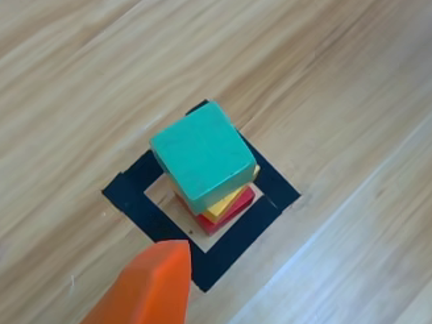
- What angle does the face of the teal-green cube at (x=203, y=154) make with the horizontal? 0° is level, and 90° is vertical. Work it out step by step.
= Normal (right, down, forward): (0.02, -0.21, -0.98)
Up: (0.02, -0.25, -0.97)
Result: 2 degrees
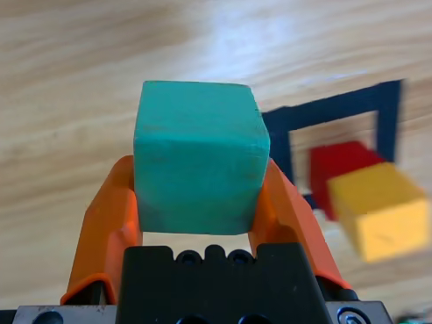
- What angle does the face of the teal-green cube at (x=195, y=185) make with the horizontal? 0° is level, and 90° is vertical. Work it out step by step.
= Normal (right, down, forward): (0.07, 0.59, -0.81)
Up: (0.14, 0.52, -0.84)
Result: 6 degrees
